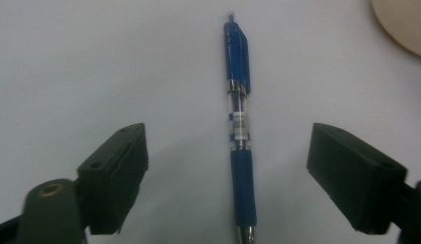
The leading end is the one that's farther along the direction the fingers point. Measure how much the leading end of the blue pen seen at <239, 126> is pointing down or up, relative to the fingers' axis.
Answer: 54° up
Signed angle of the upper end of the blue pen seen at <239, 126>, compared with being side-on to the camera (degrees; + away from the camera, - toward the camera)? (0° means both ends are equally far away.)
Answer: 22
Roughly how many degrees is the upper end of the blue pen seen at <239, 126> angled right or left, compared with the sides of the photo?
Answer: 3° left
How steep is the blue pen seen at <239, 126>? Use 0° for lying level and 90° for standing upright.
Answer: 1°
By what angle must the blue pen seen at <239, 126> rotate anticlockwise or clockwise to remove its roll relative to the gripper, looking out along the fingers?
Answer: 0°
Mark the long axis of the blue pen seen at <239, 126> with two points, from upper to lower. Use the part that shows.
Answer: <233, 13> and <245, 243>
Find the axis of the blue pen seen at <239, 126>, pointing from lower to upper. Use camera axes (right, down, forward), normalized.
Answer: (-0.01, -0.95, 0.32)
